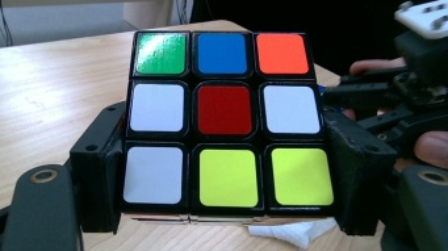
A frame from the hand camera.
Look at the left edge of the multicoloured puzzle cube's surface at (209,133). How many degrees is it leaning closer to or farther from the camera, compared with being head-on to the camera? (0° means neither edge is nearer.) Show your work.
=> Normal (right, down, forward): x=0.09, y=-0.36, z=-0.93
Result: 2 degrees closer to the camera.
